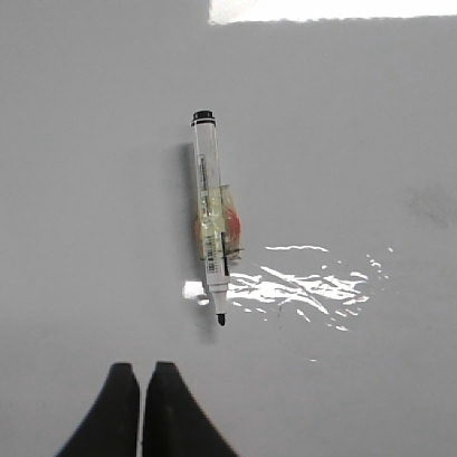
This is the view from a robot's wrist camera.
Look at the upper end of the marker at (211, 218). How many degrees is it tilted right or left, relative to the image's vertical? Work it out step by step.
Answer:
Ends: upper (202, 110); lower (221, 324)
Result: 5 degrees left
